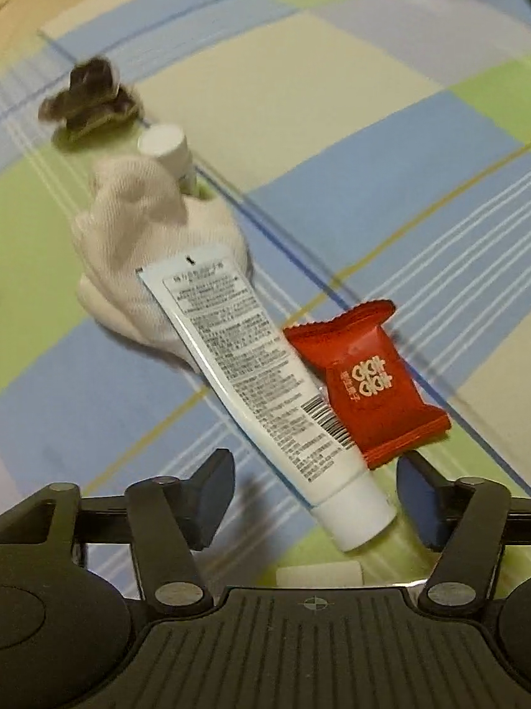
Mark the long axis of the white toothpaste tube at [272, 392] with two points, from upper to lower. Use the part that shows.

[175, 245] and [373, 537]

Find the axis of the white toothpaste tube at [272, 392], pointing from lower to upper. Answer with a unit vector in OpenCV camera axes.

[-0.54, -0.78, 0.32]

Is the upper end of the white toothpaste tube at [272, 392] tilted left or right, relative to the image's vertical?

left

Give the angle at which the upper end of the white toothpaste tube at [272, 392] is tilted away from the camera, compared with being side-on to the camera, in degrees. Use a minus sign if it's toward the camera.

17

